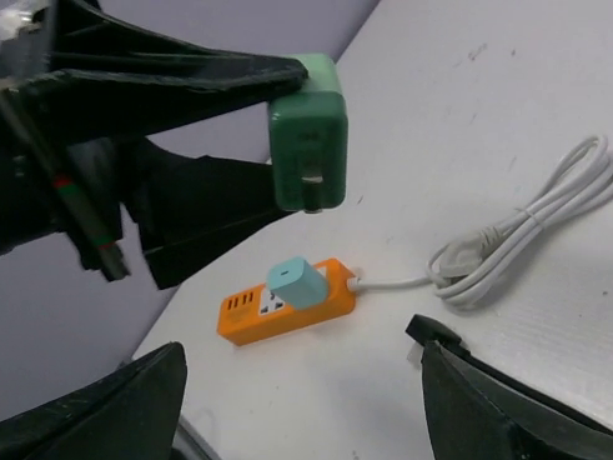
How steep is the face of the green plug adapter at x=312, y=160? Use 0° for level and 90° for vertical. 86 deg
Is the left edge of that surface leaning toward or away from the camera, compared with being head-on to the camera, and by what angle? Toward the camera by 4 deg
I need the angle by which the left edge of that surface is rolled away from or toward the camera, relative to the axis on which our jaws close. Toward the camera by 5 deg
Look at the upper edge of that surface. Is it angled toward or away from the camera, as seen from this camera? Toward the camera
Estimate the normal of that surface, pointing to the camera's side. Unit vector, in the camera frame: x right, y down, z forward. x=0.06, y=0.63, z=-0.78
